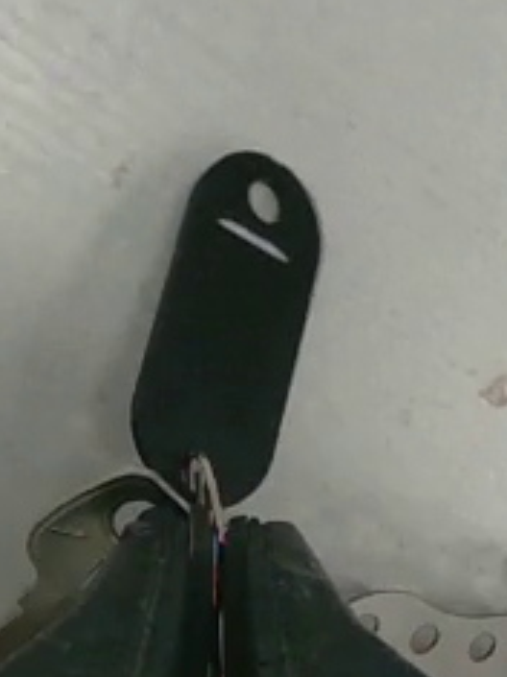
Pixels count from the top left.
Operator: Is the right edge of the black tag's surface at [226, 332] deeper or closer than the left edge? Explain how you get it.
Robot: Normal (right, down, forward): [0.30, 0.06, -0.95]
Result: deeper
